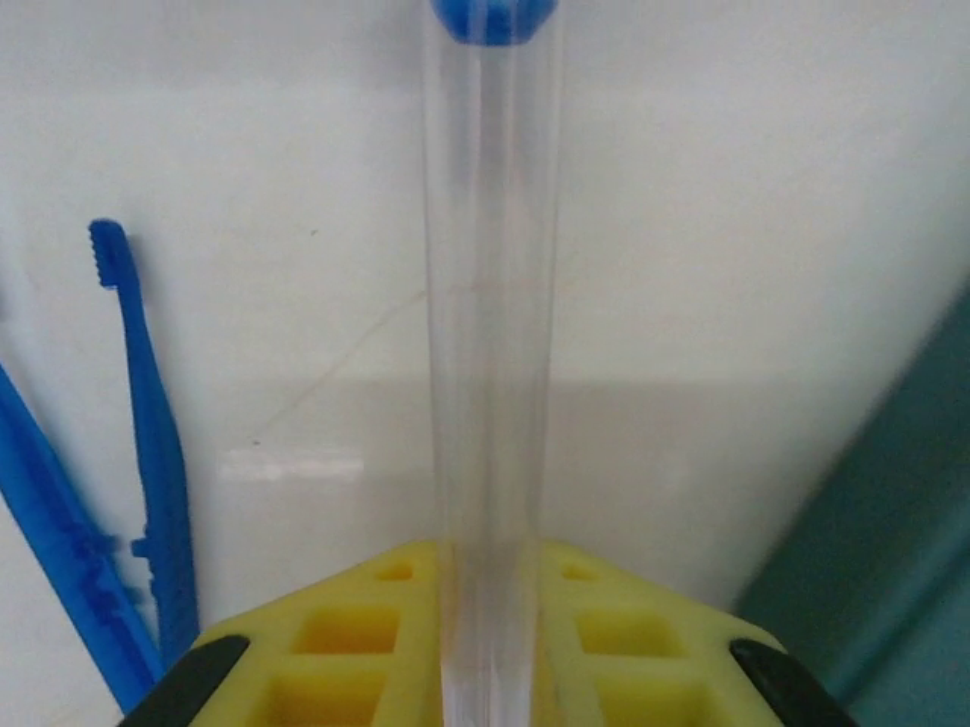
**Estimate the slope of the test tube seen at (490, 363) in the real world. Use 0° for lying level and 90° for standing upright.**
2 degrees

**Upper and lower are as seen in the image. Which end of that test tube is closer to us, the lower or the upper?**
the upper end

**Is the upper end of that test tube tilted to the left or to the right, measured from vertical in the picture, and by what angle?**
0 degrees

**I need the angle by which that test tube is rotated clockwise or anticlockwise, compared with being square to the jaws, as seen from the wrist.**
anticlockwise by 1 degree

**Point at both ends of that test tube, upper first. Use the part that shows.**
(489, 0) and (491, 726)

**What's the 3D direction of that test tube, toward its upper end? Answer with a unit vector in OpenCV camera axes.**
(0.00, -0.97, -0.22)

